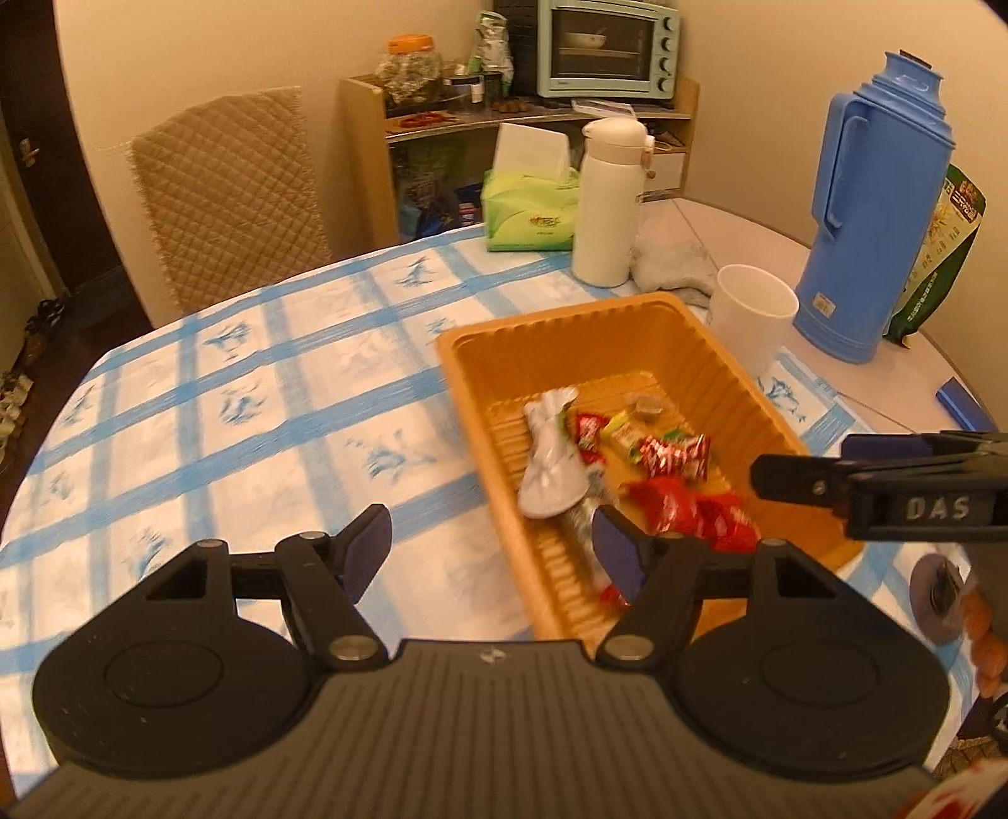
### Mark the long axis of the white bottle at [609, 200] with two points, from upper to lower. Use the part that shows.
[620, 115] and [595, 285]

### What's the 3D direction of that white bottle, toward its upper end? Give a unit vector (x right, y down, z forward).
x=0.04, y=-0.68, z=-0.73

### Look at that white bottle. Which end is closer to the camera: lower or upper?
the upper end

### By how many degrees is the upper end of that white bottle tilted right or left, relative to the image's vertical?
8 deg right

